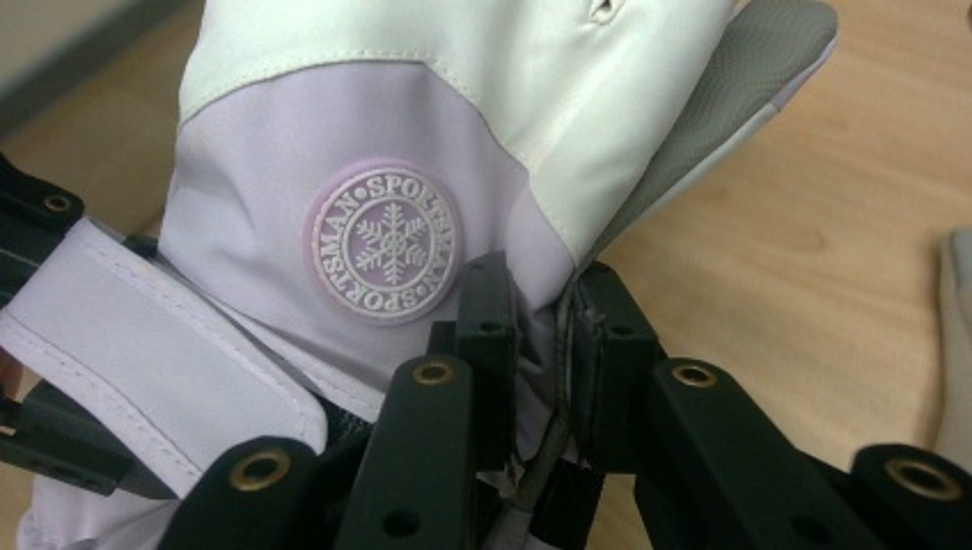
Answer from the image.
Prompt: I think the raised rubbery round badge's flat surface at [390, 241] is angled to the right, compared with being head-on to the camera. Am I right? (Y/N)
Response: Y

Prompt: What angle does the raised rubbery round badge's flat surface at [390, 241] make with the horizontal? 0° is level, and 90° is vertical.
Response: 50 degrees

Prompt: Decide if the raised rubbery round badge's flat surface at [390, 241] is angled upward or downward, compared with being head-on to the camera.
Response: downward

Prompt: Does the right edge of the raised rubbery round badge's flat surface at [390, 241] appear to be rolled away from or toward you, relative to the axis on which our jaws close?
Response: away from me

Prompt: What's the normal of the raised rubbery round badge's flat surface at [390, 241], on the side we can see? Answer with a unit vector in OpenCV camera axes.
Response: (0.33, 0.22, -0.92)

